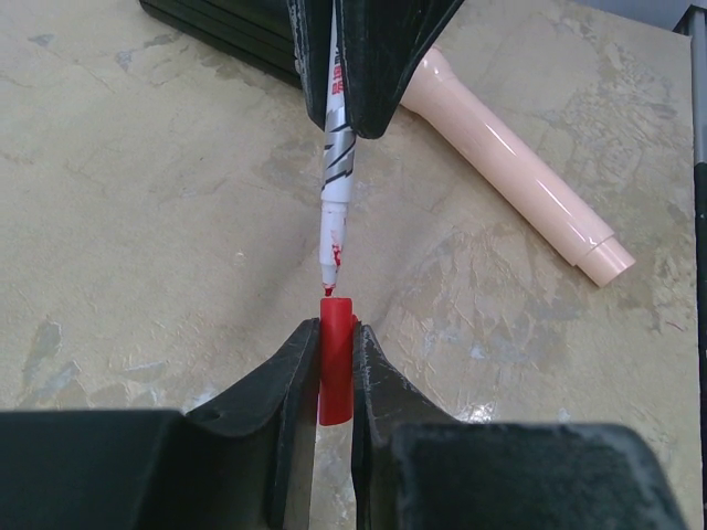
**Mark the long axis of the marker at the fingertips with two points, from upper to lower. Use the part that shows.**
338,10 and 332,296

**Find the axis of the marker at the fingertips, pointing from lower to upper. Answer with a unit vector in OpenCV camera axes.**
[0.03, -0.96, -0.27]

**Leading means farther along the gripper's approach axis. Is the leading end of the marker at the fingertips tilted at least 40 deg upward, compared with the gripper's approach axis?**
yes

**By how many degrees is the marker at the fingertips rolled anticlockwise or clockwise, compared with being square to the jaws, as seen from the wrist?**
2 deg clockwise

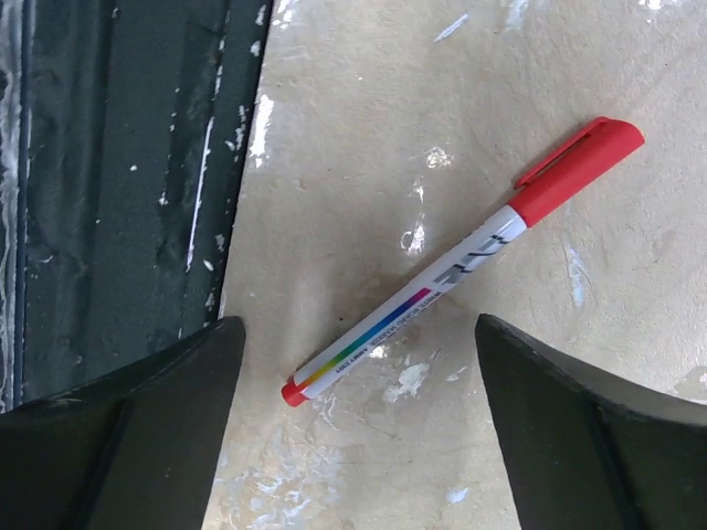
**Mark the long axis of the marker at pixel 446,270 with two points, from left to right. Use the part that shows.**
286,400 and 630,121

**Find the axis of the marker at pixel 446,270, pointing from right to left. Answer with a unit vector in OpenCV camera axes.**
[-0.75, 0.64, 0.17]

